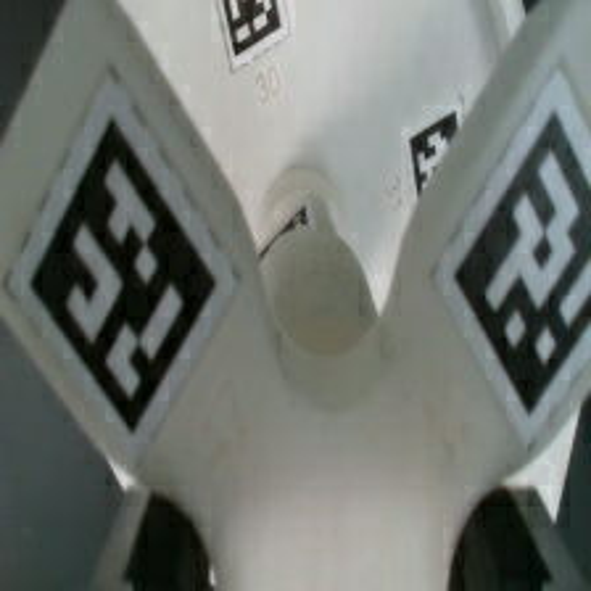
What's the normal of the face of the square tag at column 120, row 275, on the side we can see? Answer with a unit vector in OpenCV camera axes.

x=0.11, y=0.38, z=-0.92

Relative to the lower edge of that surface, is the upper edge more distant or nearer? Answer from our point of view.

Nearer

